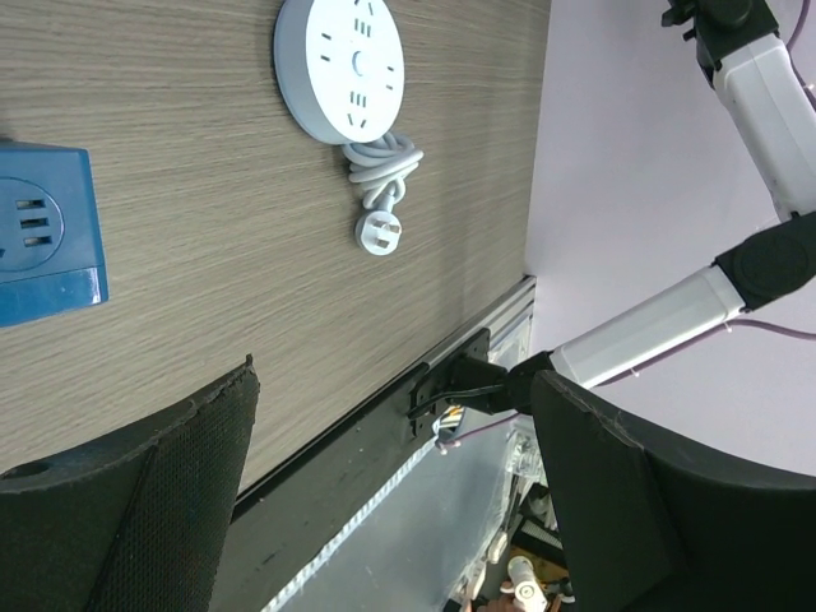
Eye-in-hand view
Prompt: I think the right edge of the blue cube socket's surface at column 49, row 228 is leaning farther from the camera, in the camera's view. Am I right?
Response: Yes

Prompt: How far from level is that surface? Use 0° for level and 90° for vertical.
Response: 3°

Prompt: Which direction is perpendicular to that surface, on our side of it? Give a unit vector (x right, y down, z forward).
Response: (0.84, 0.16, -0.51)

